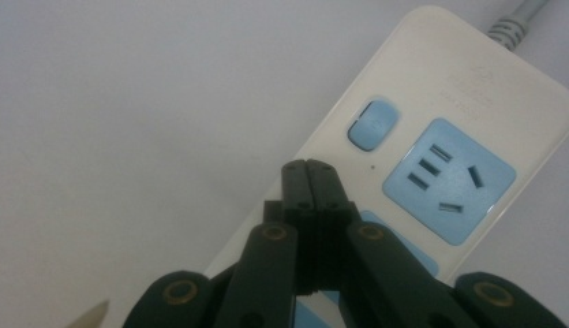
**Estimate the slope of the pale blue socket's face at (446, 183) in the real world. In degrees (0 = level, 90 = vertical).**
1 degree

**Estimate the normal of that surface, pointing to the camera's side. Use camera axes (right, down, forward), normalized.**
(-0.11, -0.04, -0.99)

